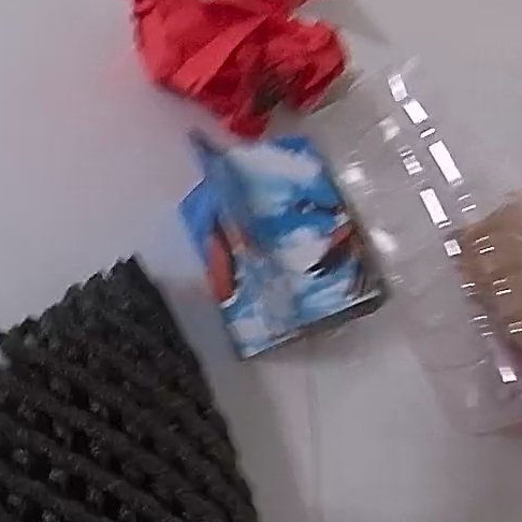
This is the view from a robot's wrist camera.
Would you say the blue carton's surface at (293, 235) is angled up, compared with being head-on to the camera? yes
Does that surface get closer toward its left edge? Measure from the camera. yes
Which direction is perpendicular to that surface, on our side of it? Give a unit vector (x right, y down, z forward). x=0.49, y=-0.31, z=-0.81
